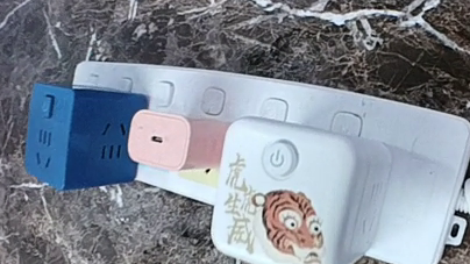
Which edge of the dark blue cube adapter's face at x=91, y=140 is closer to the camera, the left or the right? Left
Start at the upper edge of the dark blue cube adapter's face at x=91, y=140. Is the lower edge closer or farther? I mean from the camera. Farther
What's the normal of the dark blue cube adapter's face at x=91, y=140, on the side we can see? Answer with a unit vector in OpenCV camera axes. x=0.80, y=0.22, z=-0.56
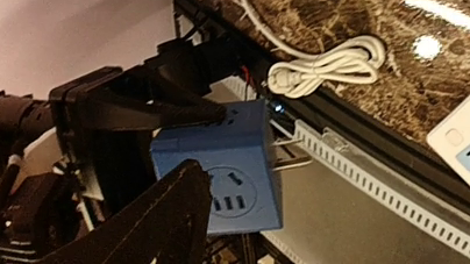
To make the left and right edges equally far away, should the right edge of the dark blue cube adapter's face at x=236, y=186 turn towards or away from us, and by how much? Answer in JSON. {"turn": "away", "degrees": 9}
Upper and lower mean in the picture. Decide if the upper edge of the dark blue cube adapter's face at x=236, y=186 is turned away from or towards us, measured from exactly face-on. Towards
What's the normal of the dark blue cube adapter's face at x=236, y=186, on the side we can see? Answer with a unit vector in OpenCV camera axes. x=-0.15, y=0.39, z=-0.91
